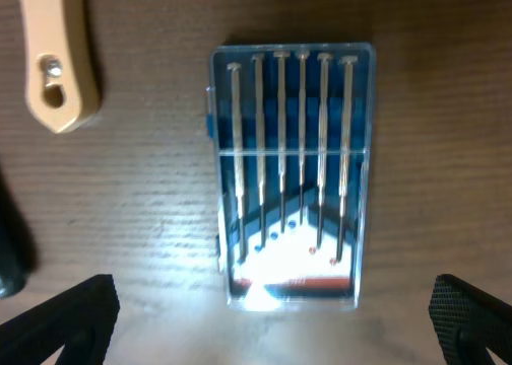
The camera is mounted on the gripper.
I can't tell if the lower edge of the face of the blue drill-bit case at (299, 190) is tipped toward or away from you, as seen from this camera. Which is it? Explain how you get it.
Normal (right, down, forward): [-0.08, 0.37, -0.93]
Result: away from me

